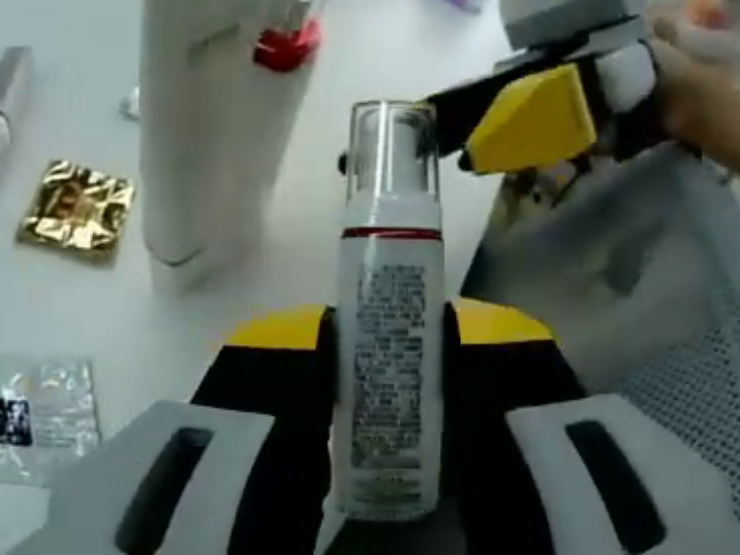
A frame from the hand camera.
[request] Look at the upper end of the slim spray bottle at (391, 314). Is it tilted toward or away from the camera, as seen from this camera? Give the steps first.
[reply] Ends: upper (392, 101); lower (387, 522)
Axis, lower to upper (right, down, forward): (0.03, -0.98, 0.19)
Result: away
